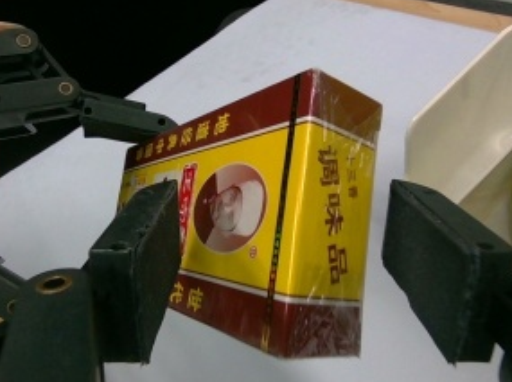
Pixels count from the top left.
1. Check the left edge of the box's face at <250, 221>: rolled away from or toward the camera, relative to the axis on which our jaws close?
Away.
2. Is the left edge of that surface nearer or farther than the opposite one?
Farther.
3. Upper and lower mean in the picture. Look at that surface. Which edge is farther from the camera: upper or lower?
Upper.
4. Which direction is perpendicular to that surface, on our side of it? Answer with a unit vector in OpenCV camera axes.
x=-0.77, y=-0.17, z=-0.62
